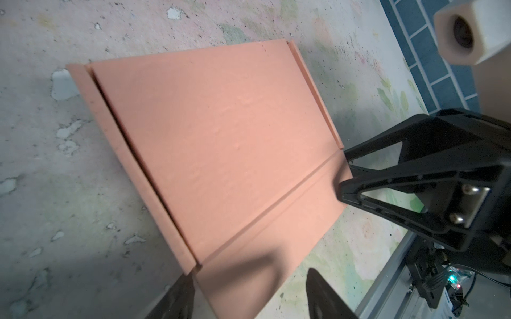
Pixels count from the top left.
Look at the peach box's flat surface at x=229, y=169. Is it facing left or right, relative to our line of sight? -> Right.
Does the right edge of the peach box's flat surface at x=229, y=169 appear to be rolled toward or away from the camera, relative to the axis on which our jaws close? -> Away from the camera.
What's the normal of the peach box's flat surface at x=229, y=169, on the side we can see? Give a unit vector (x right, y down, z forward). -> (0.50, -0.27, -0.82)
